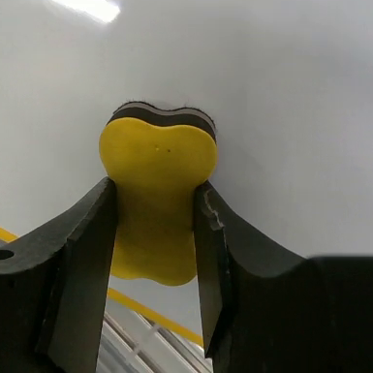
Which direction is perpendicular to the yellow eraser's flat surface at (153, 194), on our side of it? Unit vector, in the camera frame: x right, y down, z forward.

x=-0.04, y=0.53, z=-0.85

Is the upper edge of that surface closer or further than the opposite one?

closer

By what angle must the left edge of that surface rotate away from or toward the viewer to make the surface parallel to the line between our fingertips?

turn it toward the viewer by 4°

